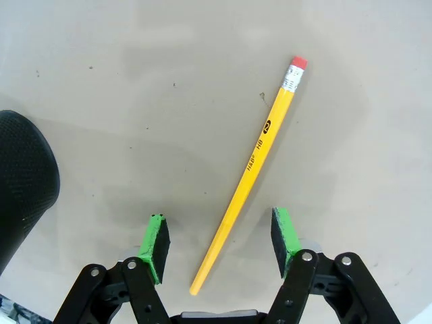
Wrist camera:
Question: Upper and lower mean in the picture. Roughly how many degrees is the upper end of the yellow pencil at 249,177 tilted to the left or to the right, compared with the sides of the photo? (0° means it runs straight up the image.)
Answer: To the right by 25°.

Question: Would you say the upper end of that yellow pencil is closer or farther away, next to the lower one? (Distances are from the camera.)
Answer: Closer.

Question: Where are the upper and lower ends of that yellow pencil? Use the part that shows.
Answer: 301,57 and 191,294

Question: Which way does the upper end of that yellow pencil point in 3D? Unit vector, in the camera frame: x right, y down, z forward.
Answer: [0.32, -0.84, -0.43]

